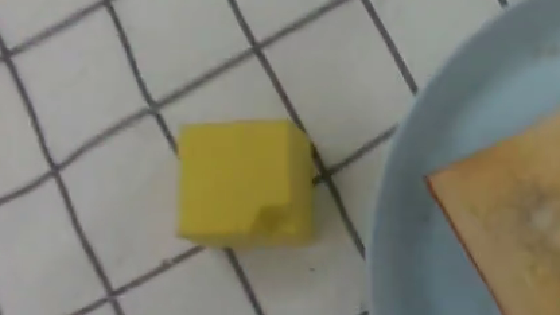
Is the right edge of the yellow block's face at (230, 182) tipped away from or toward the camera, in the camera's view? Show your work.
Normal (right, down, forward): [-0.21, -0.16, -0.96]
Result: toward
